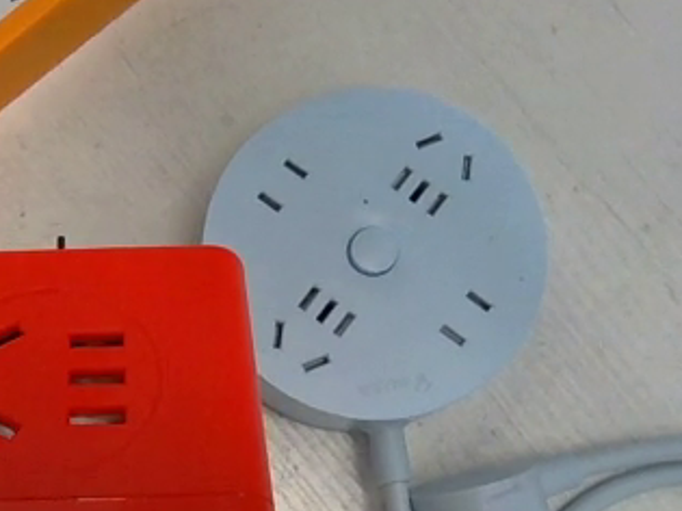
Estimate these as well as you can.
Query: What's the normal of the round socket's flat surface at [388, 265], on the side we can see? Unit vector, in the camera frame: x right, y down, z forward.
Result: x=0.20, y=-0.29, z=-0.94
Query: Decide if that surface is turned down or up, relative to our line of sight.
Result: Up
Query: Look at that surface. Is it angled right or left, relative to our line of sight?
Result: Right
